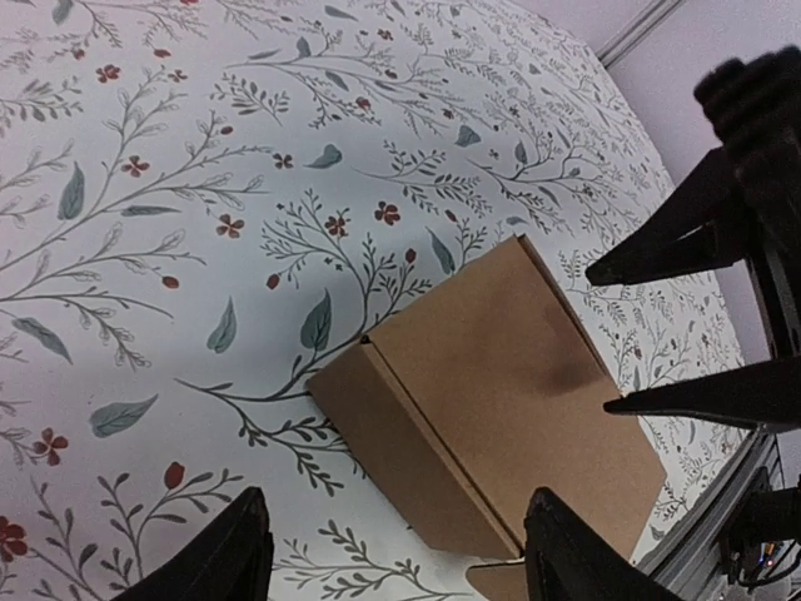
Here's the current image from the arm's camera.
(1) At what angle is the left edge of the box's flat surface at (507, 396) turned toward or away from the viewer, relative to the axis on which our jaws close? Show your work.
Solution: Normal (right, down, forward): x=0.47, y=-0.38, z=-0.80
Line between the fingertips: x=1.00, y=0.00, z=0.01
Result: 28 degrees toward the viewer.
